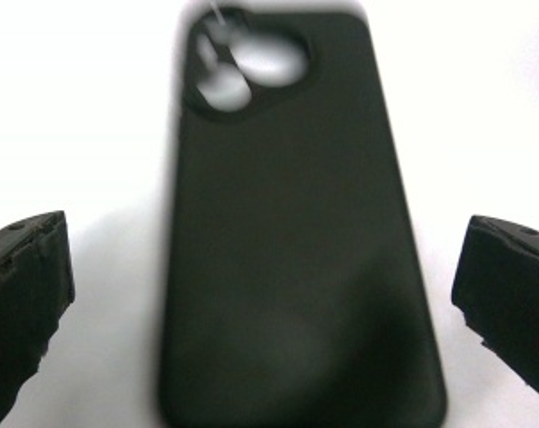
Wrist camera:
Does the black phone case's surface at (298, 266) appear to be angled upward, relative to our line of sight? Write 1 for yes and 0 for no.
1

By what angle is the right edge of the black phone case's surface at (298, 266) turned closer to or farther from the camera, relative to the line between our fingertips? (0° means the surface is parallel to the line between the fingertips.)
Closer by 2 degrees.

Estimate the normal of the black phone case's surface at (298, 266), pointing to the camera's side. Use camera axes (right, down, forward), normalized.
[0.07, -0.44, -0.89]

